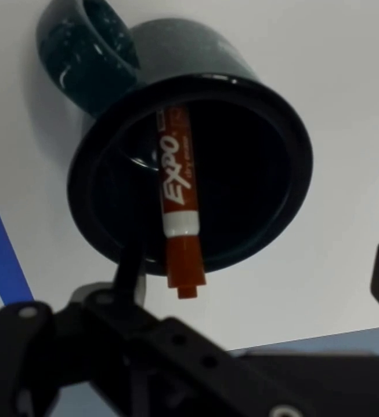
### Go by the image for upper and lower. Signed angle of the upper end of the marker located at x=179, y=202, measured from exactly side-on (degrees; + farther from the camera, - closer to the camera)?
7

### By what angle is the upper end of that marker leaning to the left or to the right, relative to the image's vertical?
to the left by 4 deg

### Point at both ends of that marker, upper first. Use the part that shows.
x=173, y=105 and x=185, y=298

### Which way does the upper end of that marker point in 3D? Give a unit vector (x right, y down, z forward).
x=-0.06, y=-0.99, z=0.10

